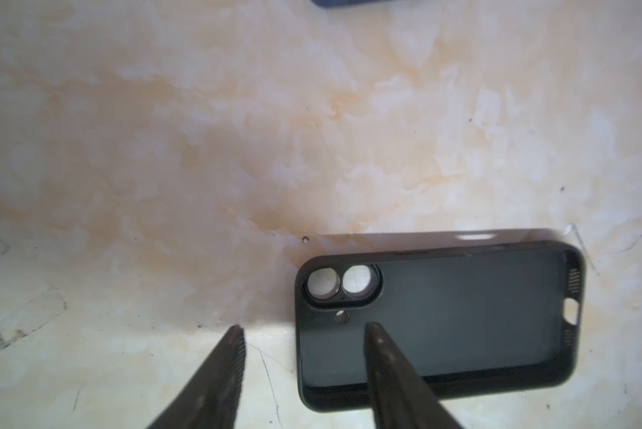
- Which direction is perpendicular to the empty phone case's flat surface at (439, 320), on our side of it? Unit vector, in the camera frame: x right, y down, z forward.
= (0.15, 0.15, -0.98)
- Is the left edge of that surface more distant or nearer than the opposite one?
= Nearer
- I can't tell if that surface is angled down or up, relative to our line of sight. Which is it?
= Down
